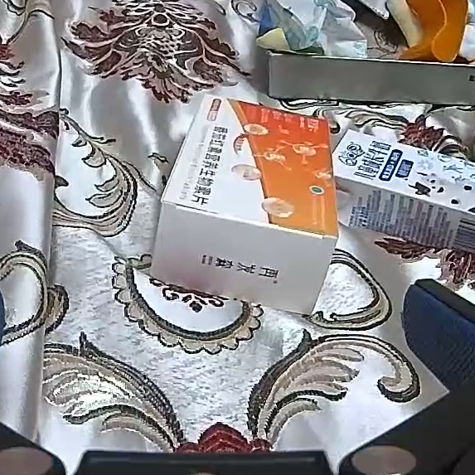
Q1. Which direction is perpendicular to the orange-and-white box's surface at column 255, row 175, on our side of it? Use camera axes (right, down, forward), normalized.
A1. x=0.19, y=-0.80, z=-0.57

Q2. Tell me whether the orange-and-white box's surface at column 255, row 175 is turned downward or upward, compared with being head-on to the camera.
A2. Up

